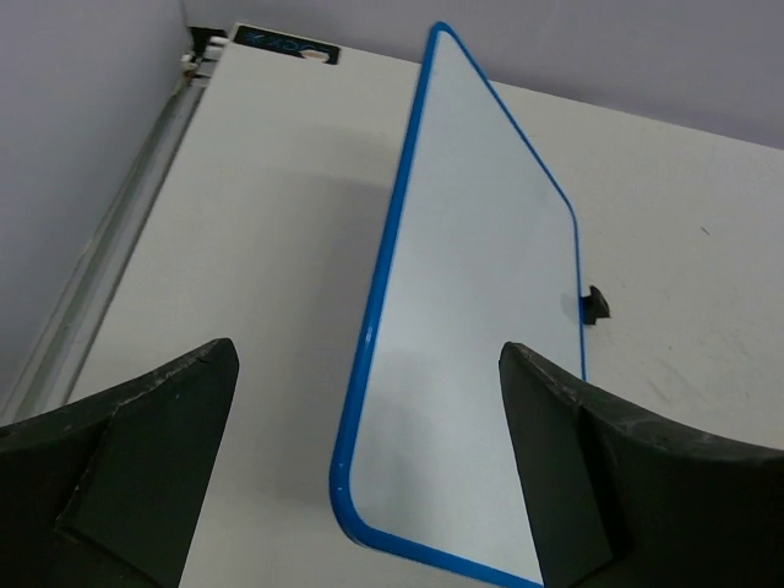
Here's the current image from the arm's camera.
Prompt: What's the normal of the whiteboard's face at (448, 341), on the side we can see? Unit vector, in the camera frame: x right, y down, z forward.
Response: (0.77, -0.25, -0.59)

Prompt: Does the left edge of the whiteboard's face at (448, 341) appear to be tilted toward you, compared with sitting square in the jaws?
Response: Yes.

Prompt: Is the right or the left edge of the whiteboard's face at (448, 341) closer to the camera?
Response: Left.

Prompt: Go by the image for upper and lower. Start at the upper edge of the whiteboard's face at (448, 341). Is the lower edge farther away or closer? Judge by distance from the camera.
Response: Closer.

